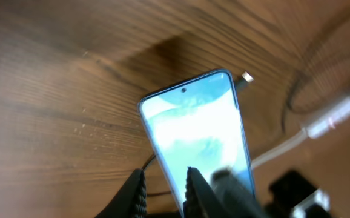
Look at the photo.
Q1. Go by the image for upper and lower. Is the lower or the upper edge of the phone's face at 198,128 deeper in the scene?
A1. lower

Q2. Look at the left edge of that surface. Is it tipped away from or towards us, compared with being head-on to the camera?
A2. towards

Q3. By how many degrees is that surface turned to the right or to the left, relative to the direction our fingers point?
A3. right by 2 deg

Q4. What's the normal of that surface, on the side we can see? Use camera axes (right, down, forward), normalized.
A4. (0.11, 0.38, -0.92)

